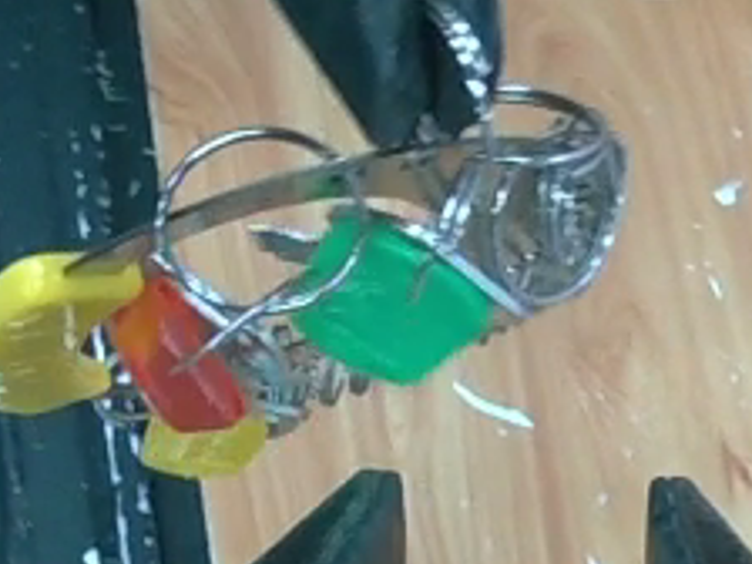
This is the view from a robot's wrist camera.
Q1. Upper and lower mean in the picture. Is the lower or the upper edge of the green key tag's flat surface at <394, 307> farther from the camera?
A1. Lower

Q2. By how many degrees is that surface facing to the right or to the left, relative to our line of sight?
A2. 9 degrees left

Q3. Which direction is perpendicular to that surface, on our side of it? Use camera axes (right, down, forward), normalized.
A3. (-0.14, 0.54, -0.83)

